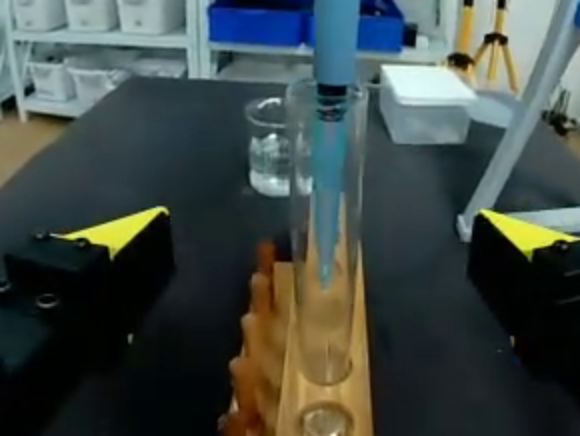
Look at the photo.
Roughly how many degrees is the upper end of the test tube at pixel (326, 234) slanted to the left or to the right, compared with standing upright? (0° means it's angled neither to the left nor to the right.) To the left by 2 degrees.
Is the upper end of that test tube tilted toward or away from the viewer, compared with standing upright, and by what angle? Away from the viewer by 3 degrees.
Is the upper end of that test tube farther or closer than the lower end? Closer.
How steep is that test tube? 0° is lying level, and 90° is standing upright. 87 degrees.
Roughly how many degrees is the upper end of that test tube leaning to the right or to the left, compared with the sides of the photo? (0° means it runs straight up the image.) To the right by 1 degree.
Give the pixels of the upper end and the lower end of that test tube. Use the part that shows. (328, 81) and (324, 384)
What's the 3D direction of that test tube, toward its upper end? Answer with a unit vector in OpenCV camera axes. [-0.03, -0.82, -0.58]
